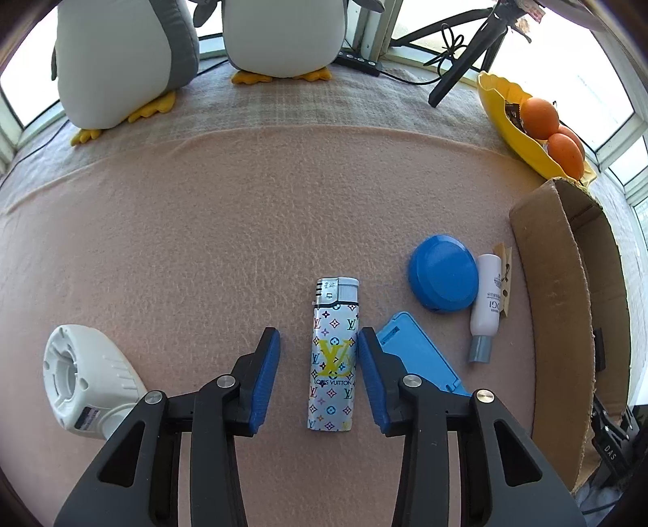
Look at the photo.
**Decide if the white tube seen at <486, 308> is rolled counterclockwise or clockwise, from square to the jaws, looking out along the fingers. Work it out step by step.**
Ends: upper <491, 254>; lower <476, 362>
Axis, lower to upper (right, down, forward): (0.27, -0.93, 0.25)
Fingers: (-0.03, -0.24, 0.97)
Result: clockwise

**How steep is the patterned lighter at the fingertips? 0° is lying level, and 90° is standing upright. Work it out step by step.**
Ends: upper <338, 276>; lower <327, 431>
Axis, lower to upper (right, down, forward): (0.06, -0.96, 0.26)
Up: (0.12, -0.34, -0.93)
Result: 5°

